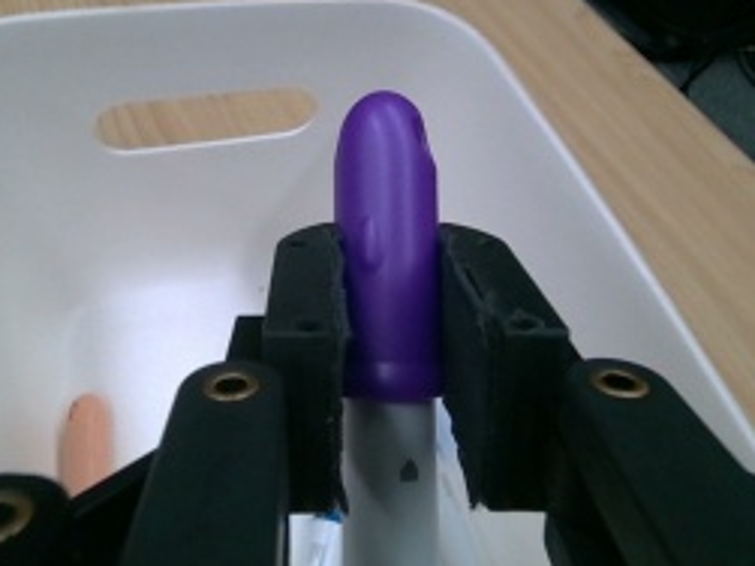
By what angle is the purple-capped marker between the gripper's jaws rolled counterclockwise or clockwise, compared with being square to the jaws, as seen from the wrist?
CCW by 3 deg.
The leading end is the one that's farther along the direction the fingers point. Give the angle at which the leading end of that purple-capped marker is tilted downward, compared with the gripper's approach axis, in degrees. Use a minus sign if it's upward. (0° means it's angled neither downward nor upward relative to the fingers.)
-49
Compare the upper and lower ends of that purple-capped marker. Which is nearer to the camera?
Lower.
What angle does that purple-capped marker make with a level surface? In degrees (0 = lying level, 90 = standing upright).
12 deg.
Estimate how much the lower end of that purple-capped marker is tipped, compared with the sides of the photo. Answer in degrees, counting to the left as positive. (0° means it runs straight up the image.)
-4
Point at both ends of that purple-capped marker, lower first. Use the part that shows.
(398, 399) and (376, 91)
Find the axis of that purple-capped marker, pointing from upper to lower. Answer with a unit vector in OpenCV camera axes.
x=0.06, y=0.95, z=-0.32
